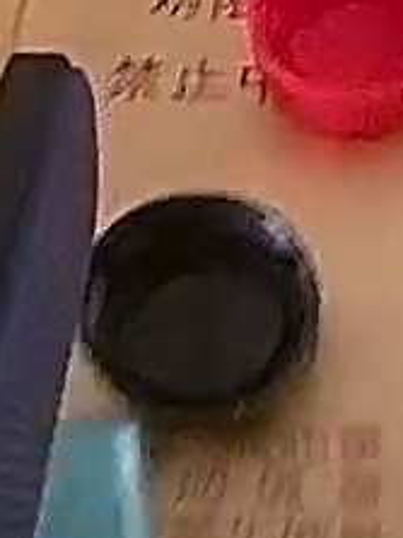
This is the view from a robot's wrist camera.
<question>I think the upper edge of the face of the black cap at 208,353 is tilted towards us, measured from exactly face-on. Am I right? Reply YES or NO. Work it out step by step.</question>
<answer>Normal (right, down, forward): x=-0.19, y=-0.30, z=-0.93
Result: NO</answer>
